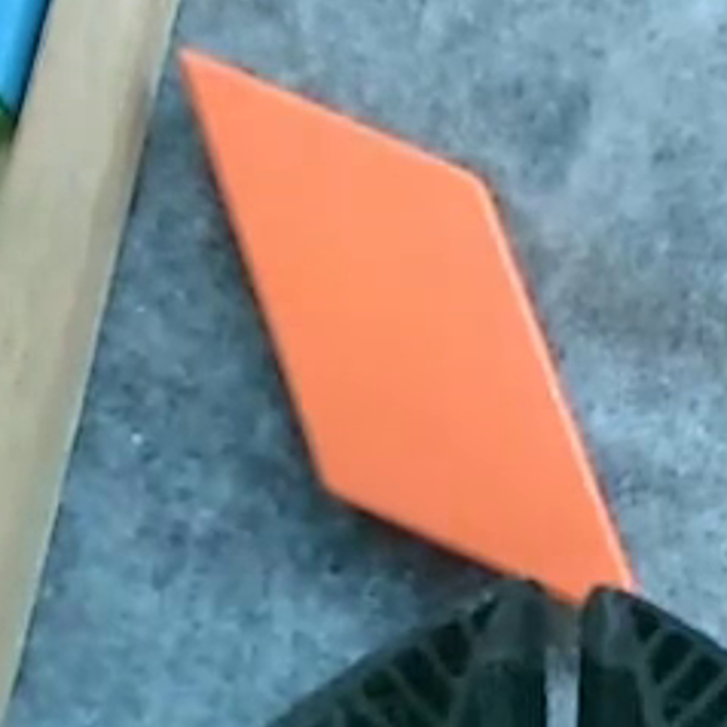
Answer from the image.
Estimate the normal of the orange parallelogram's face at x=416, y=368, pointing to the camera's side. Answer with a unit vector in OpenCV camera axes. [-0.11, -0.12, -0.99]
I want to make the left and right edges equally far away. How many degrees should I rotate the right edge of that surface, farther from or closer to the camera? turn it farther from the camera by 4 deg
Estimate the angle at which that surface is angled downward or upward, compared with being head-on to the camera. upward by 7 deg
